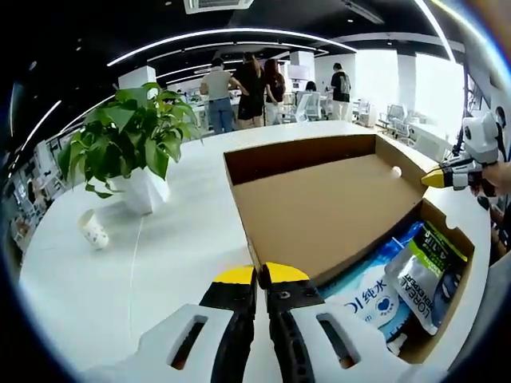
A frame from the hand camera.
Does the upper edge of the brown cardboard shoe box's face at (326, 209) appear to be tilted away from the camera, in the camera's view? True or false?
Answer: True.
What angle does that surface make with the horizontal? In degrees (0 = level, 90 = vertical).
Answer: 13 degrees.
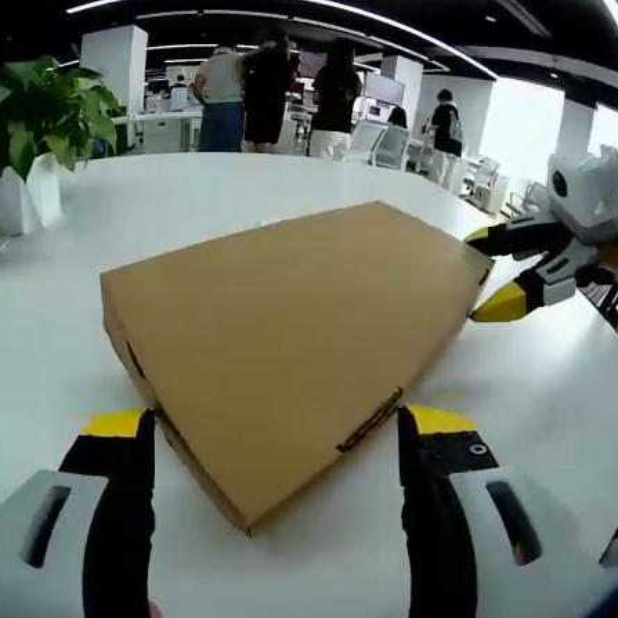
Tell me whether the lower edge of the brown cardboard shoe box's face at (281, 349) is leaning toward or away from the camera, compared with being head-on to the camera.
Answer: Toward.
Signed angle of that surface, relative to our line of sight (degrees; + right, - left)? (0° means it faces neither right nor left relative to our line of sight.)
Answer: 9
